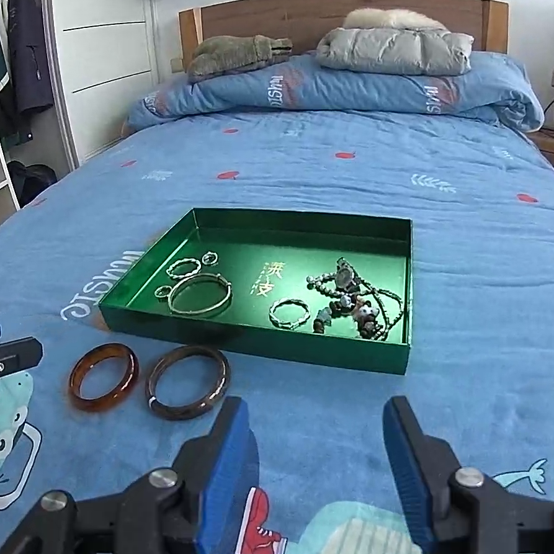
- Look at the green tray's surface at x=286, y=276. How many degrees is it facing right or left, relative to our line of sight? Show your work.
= Normal (right, down, forward): [-0.10, -0.81, -0.58]
Result: Left by 8°
